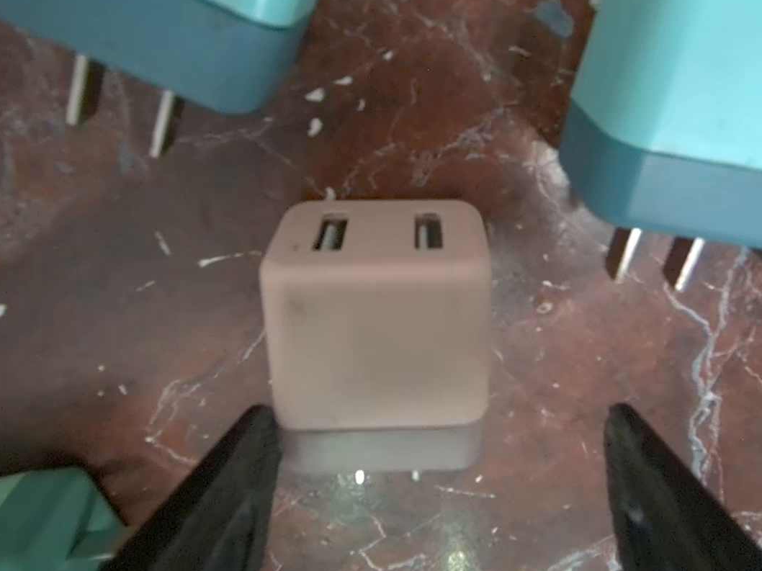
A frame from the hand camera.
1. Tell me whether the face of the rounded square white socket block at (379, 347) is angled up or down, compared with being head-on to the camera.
down
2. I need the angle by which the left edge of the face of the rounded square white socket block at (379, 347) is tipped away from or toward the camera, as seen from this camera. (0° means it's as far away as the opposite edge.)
4 degrees away
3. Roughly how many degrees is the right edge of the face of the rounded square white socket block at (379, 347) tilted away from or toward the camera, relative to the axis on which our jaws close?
2 degrees away
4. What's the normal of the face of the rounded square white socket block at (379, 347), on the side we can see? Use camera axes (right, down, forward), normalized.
[-0.06, 0.55, -0.83]
